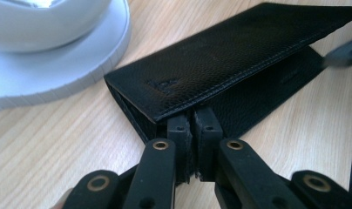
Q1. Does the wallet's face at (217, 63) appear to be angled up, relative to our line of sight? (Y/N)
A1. Y

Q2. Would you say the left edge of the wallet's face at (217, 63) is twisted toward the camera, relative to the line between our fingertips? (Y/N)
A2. N

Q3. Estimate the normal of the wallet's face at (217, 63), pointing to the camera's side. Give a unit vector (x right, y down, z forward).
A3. x=-0.16, y=-0.74, z=-0.65

